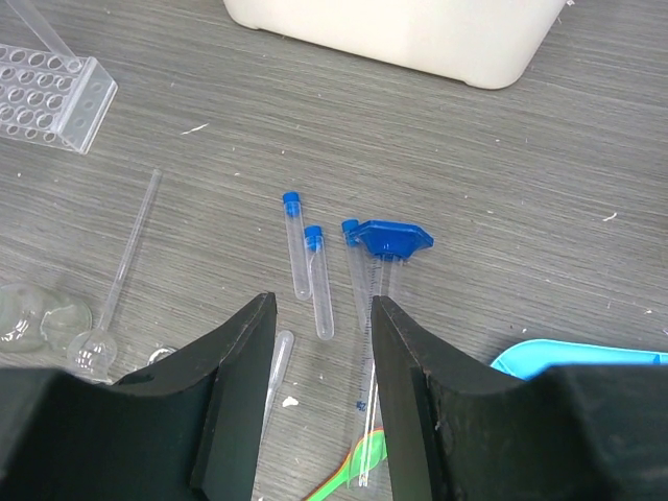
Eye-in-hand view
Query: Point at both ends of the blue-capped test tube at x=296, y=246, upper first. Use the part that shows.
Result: x=290, y=192 and x=302, y=300
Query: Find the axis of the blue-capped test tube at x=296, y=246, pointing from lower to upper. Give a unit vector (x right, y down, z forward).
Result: x=-0.12, y=-0.97, z=0.21
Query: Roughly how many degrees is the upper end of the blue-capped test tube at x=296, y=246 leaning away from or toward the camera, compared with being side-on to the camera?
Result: 13 degrees away from the camera
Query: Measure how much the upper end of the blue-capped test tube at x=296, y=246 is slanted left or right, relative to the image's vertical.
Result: 6 degrees left
